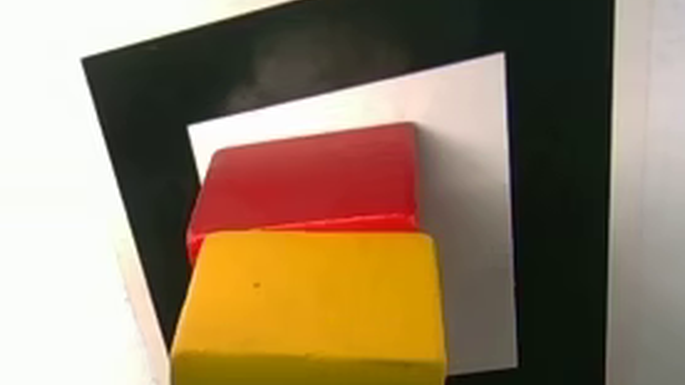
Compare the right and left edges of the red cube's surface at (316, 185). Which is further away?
left
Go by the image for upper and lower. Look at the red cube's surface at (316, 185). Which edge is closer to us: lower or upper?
lower
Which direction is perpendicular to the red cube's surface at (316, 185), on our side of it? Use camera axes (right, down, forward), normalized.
x=-0.09, y=-0.90, z=-0.43
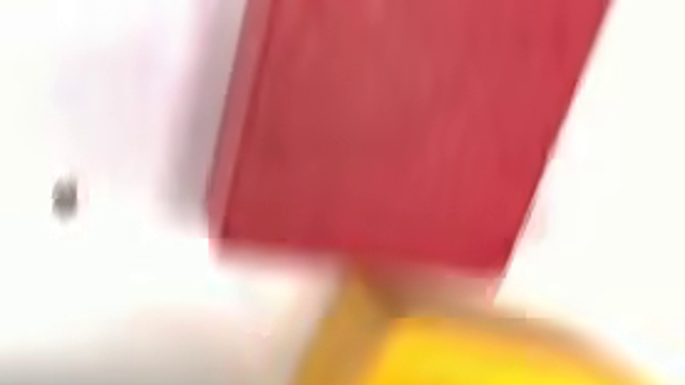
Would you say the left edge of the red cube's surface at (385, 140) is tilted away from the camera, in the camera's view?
no
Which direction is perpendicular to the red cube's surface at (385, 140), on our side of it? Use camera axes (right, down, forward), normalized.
x=0.14, y=0.24, z=-0.96
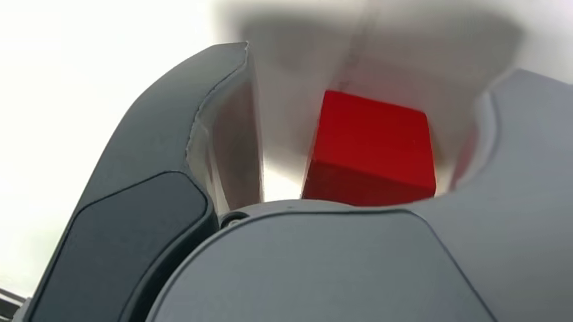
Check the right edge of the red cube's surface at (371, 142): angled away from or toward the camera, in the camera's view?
away
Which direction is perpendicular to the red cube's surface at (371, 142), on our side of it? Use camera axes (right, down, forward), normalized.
x=0.15, y=-0.75, z=-0.64
